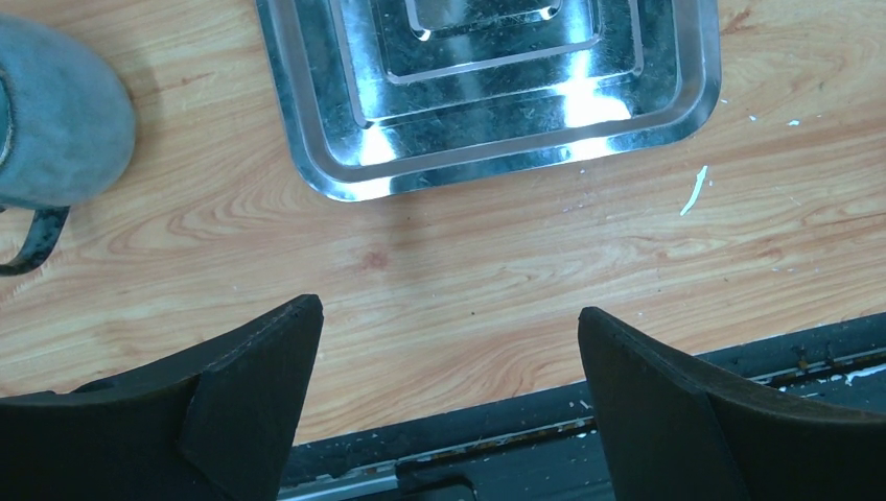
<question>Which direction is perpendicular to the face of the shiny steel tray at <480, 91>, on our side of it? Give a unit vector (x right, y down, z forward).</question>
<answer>[-0.02, 0.17, -0.99]</answer>
